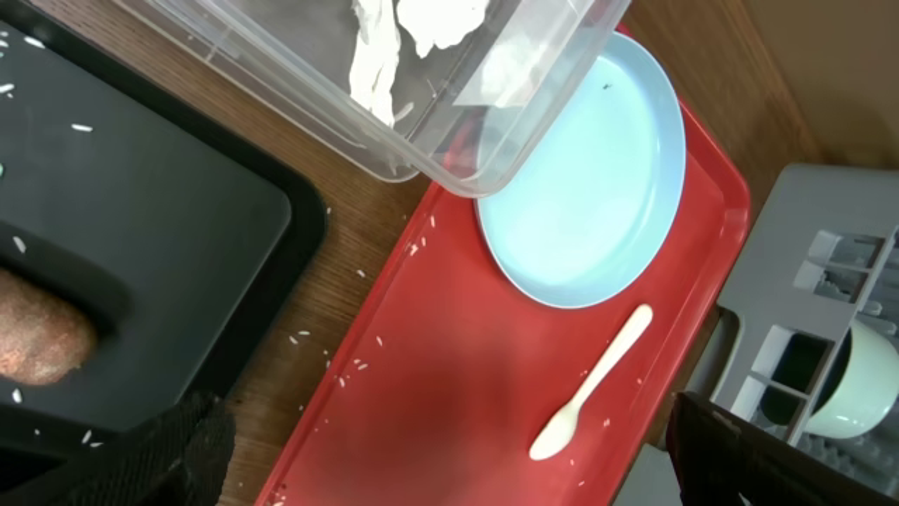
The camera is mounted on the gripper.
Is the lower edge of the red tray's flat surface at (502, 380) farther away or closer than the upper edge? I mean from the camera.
farther away
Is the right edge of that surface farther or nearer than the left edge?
farther
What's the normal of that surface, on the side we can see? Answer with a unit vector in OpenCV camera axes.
x=0.45, y=0.20, z=-0.87
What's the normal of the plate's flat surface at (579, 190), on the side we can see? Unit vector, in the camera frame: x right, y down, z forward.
x=0.43, y=0.20, z=-0.88
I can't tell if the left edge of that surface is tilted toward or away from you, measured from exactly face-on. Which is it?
toward me
